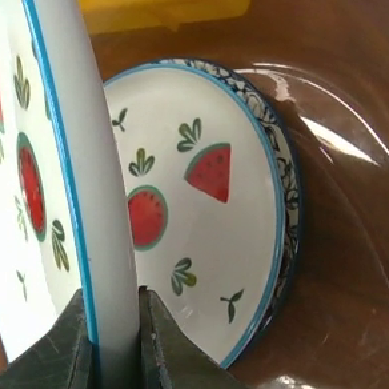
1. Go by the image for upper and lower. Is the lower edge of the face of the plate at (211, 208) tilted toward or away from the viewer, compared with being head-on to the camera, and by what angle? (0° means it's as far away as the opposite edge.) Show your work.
Normal (right, down, forward): (-0.65, -0.15, -0.75)
Result: 9 degrees toward
